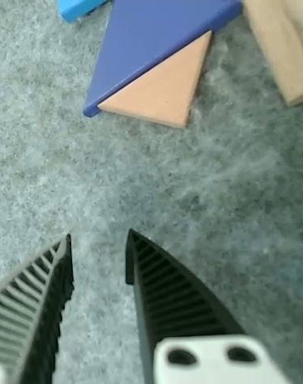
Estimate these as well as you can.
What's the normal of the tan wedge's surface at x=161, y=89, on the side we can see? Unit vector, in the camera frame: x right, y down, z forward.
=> x=-0.24, y=0.00, z=-0.97
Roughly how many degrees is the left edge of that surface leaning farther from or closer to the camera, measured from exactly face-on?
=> 13° farther.
